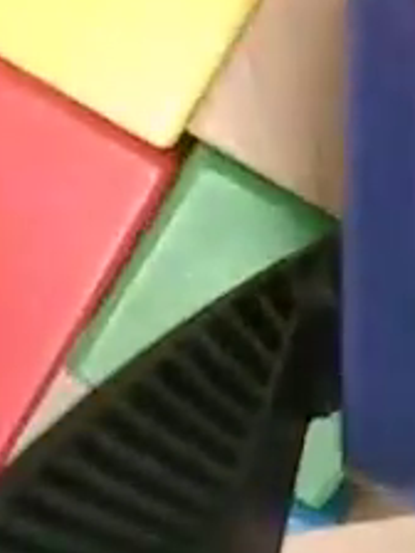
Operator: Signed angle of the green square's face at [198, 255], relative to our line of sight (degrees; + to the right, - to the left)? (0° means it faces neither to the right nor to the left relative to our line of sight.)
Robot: -15
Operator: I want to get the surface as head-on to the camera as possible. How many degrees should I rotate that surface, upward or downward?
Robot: Turn it up by 30 degrees.
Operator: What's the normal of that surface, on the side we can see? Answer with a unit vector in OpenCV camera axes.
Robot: [-0.22, 0.50, -0.84]
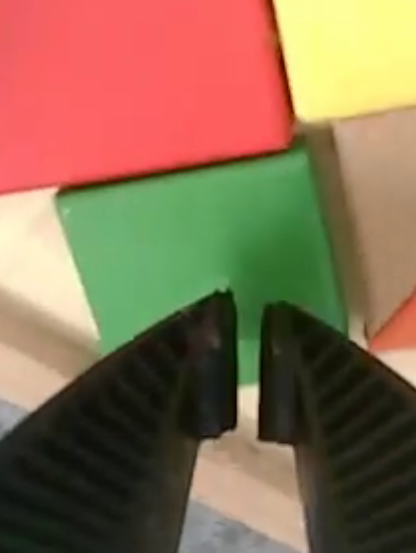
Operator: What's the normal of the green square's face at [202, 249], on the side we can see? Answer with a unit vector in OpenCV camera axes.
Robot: [-0.12, 0.57, -0.81]
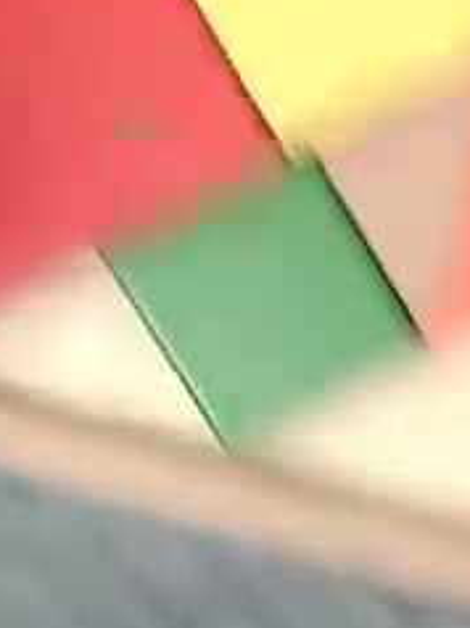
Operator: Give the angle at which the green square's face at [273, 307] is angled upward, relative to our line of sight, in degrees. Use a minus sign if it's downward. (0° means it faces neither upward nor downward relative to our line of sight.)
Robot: -6
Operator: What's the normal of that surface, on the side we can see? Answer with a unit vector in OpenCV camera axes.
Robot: [-0.31, 0.10, -0.94]
